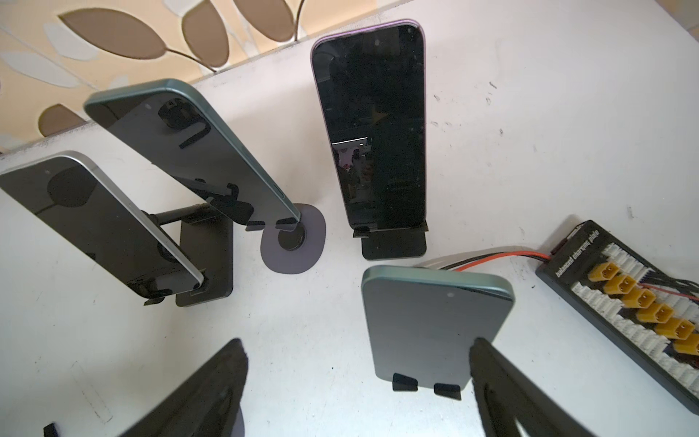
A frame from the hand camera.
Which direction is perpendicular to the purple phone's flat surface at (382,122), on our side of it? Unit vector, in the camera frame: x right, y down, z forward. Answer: (-0.09, 0.63, -0.77)
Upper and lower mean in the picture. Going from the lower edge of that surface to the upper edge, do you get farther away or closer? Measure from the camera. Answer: Closer
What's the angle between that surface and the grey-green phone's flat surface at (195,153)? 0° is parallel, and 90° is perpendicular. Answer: 24°
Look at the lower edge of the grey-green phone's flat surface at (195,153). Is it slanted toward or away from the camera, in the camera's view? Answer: Away from the camera
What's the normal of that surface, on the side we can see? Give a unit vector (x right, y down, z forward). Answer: (-0.06, 0.90, -0.44)
